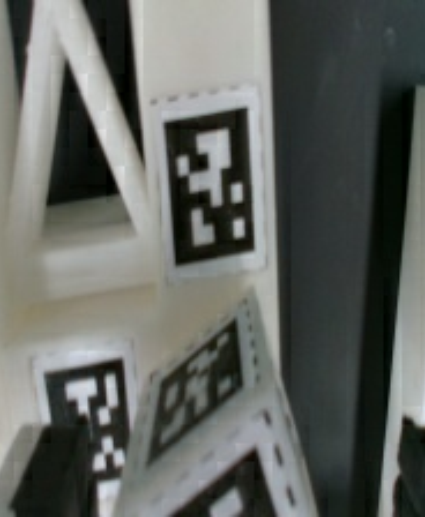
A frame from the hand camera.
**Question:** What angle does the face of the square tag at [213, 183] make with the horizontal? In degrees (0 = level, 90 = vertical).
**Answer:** 1 degree

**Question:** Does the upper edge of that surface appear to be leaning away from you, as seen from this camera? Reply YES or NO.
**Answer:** NO

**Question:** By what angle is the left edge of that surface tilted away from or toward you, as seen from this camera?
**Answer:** 3 degrees toward

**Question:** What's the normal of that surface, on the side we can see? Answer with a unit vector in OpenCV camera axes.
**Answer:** (0.05, 0.28, -0.96)

